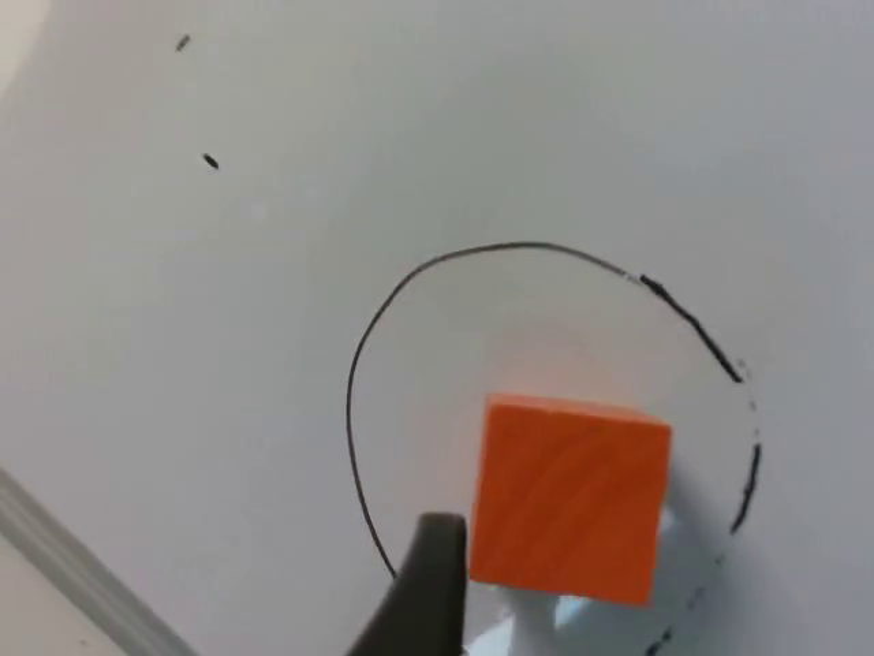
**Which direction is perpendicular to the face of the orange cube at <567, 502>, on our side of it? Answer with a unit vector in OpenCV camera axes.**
x=-0.07, y=0.03, z=-1.00

